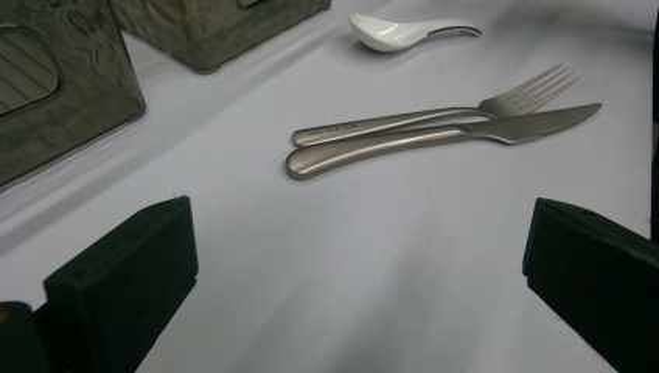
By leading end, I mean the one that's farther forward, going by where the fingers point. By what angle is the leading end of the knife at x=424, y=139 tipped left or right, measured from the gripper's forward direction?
Right by 73°
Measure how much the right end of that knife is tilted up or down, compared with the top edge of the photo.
Up by 8°
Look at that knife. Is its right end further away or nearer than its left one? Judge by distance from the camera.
Further away
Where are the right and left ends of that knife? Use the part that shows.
x=601, y=114 and x=284, y=159
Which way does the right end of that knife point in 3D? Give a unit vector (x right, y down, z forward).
(0.95, -0.16, 0.26)
